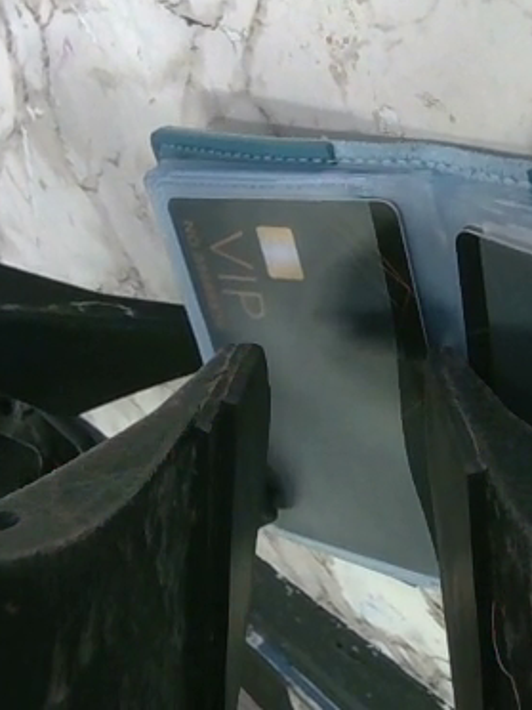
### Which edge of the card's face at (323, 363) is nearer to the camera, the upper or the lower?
the upper edge

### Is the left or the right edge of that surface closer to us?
the right edge

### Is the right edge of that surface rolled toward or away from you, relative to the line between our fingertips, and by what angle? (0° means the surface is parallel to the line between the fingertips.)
35 degrees toward me

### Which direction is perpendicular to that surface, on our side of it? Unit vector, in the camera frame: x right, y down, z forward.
x=-0.66, y=0.52, z=-0.55

